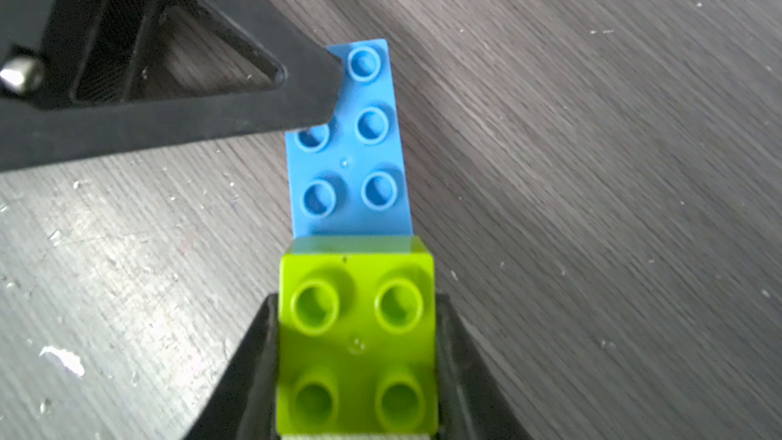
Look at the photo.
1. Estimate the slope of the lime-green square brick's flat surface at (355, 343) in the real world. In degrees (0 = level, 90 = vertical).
2 deg
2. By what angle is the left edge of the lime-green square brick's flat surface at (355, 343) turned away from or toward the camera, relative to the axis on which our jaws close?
2 deg away from the camera
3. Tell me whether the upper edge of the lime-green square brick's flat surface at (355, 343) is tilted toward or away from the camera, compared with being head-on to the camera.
Toward the camera
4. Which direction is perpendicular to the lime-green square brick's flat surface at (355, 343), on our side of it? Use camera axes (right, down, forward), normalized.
[0.01, 0.08, -1.00]
